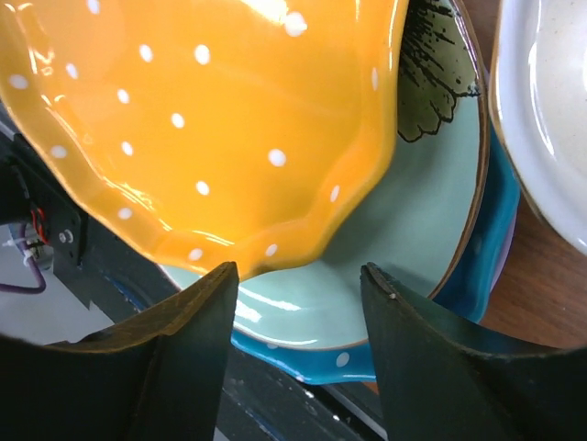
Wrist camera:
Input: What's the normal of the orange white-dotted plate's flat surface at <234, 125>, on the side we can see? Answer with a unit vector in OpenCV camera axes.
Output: x=-0.43, y=0.43, z=-0.79
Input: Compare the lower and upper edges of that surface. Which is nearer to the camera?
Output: the upper edge
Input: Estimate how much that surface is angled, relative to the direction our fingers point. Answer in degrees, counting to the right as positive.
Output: -26
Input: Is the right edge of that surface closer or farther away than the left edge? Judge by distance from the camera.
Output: closer
